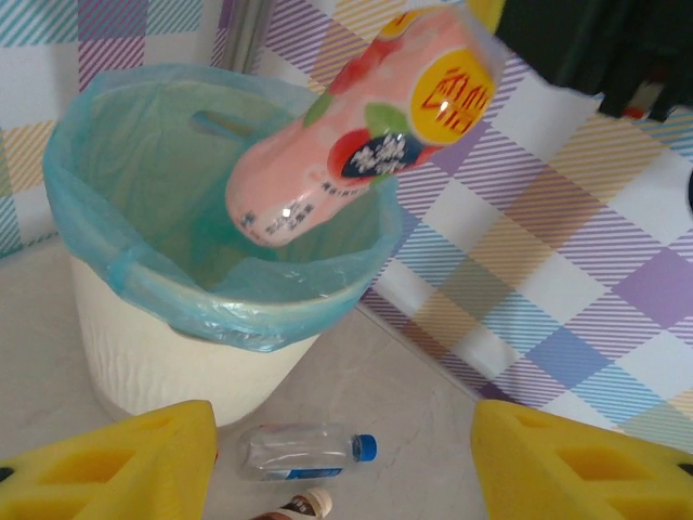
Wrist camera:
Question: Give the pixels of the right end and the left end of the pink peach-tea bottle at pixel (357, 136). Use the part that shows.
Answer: (492, 32) and (238, 228)

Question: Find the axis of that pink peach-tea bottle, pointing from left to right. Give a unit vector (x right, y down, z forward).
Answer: (0.75, -0.45, -0.48)

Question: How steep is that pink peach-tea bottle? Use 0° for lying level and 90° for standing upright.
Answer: 65°.

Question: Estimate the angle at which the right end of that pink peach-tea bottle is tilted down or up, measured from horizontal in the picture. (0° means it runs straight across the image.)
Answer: 38° up.

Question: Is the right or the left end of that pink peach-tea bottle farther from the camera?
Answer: Left.

